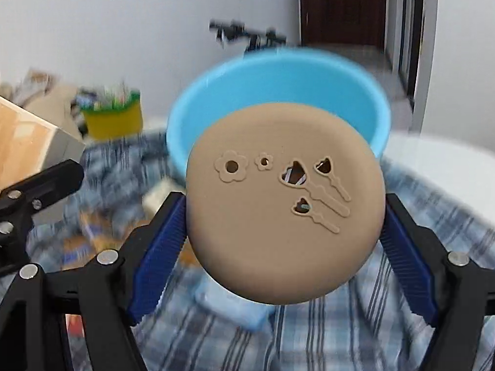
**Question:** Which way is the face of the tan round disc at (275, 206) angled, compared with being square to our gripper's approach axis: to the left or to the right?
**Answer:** Left.

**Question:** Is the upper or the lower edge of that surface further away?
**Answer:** The upper edge.

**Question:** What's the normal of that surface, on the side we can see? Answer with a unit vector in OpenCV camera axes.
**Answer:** [-0.20, -0.28, -0.94]

